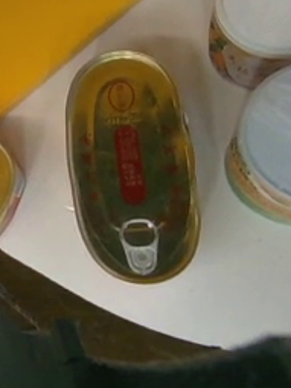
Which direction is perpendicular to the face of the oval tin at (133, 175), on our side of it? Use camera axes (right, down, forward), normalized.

x=-0.01, y=-0.17, z=-0.99

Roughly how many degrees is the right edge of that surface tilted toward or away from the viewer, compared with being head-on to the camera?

1° toward the viewer

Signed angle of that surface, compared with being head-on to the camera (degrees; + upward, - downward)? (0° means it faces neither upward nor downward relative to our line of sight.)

11

